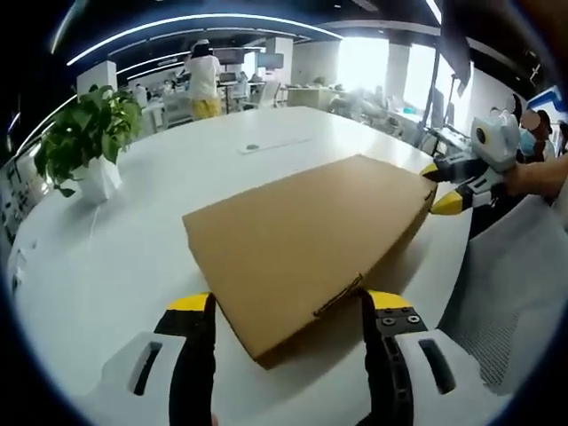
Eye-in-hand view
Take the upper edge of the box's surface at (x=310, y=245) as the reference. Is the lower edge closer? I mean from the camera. Yep
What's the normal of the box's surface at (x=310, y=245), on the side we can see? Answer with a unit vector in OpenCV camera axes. (-0.06, -0.82, -0.57)
